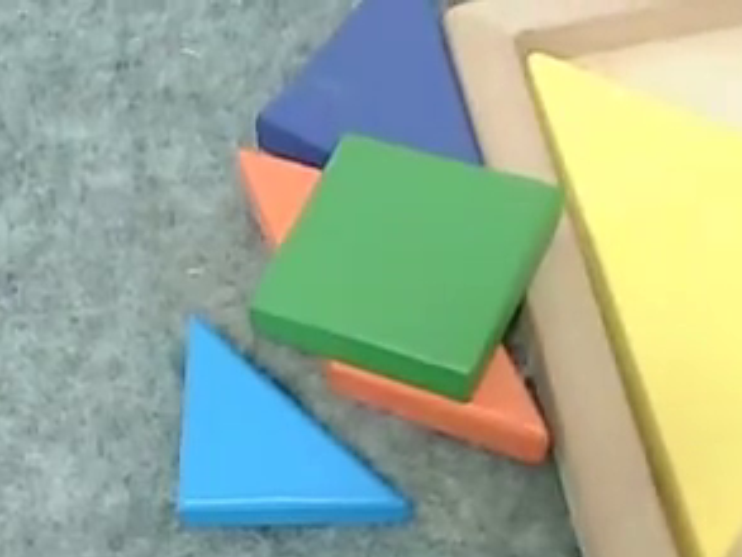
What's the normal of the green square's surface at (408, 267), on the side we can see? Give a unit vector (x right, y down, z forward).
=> x=0.02, y=-0.58, z=-0.81
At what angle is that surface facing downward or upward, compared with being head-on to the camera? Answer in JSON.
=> {"direction": "up", "degrees": 36}
